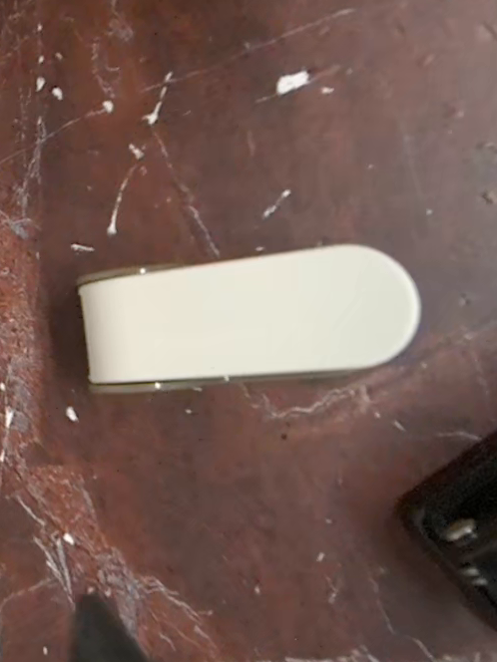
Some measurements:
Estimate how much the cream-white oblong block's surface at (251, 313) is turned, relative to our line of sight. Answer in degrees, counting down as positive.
-1

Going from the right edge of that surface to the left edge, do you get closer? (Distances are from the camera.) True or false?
False.

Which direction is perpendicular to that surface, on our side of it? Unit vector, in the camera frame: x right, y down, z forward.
(-0.17, 0.01, -0.99)

